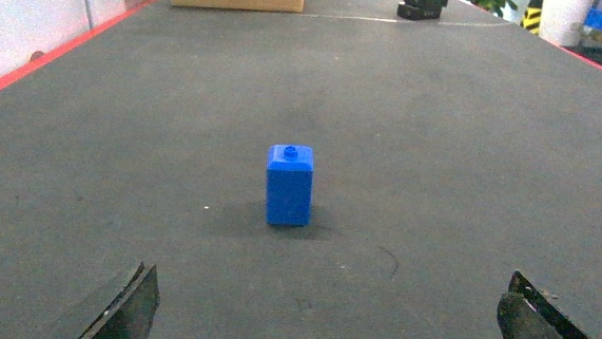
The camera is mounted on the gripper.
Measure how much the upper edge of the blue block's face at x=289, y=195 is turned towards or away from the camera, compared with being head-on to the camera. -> Towards the camera by 35 deg
